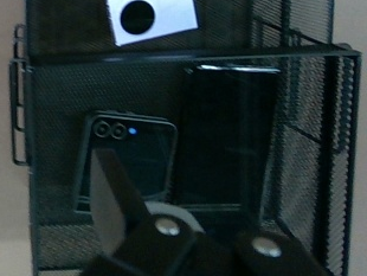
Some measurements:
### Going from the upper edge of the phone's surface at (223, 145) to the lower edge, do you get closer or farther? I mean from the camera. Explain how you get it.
Normal (right, down, forward): (0.33, 0.41, -0.85)
Result: Farther

